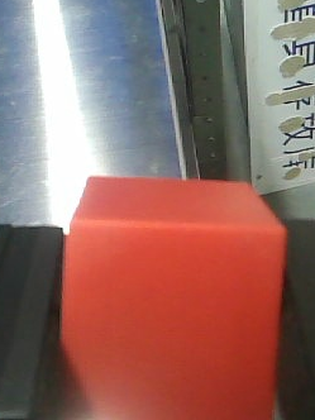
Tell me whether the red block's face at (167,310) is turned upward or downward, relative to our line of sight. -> Down
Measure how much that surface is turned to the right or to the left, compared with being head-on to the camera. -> 4° right
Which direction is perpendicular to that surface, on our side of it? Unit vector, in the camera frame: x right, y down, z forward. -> x=0.05, y=0.27, z=-0.96
